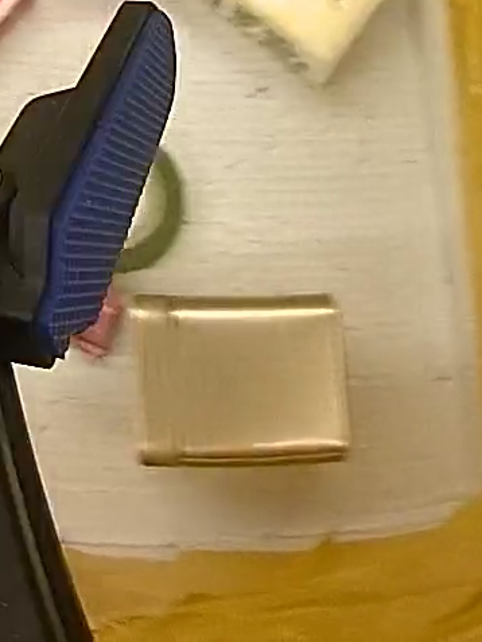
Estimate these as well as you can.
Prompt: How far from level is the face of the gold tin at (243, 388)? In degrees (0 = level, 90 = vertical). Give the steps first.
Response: Normal (right, down, forward): (0.06, -0.05, -1.00)
Up: (0.05, -0.03, -1.00)
Result: 1°

